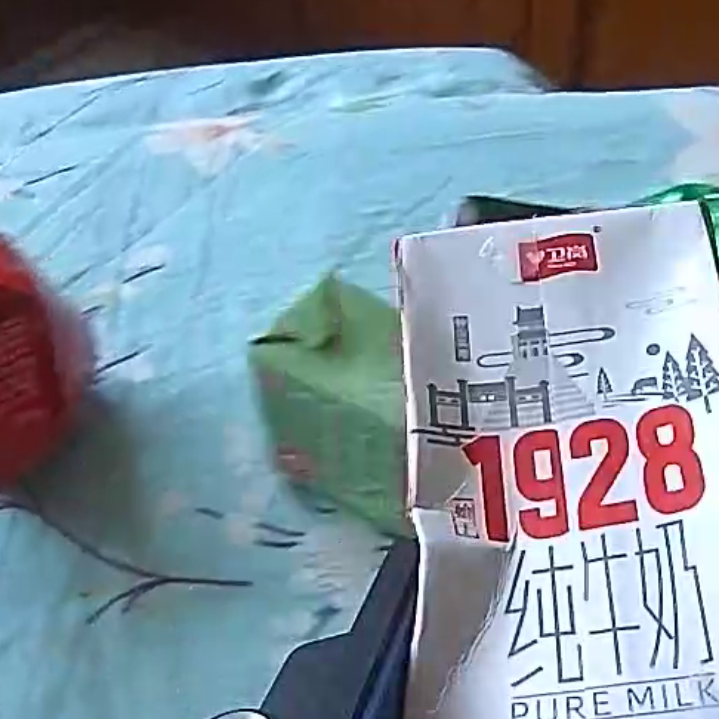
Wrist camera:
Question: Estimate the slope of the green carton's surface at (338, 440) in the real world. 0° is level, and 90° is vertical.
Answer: 89 degrees.

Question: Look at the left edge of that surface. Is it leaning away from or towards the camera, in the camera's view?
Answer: Away.

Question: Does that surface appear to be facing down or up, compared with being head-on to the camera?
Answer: Down.

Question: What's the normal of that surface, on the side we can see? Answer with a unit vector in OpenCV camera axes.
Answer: (-0.56, 0.61, -0.57)

